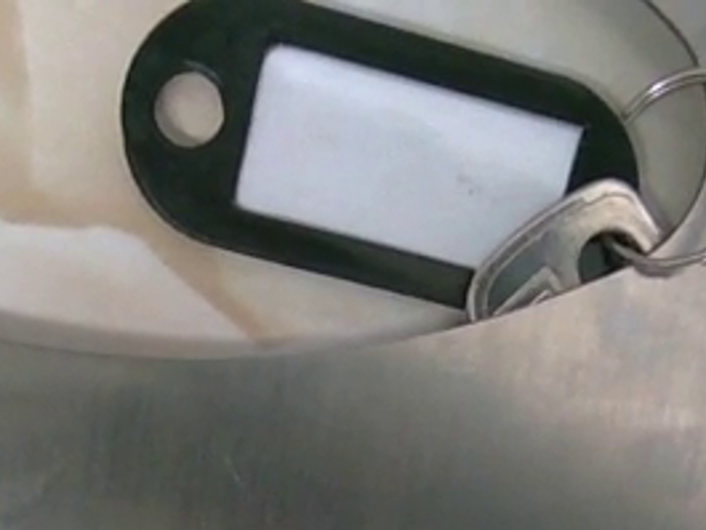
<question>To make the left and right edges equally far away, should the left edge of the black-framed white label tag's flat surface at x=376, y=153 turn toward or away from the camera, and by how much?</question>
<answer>Turn it away from the camera by 8 degrees</answer>
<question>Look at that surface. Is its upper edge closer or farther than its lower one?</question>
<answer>Farther</answer>
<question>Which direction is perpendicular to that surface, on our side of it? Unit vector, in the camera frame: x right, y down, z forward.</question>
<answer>[0.11, -0.13, -0.99]</answer>
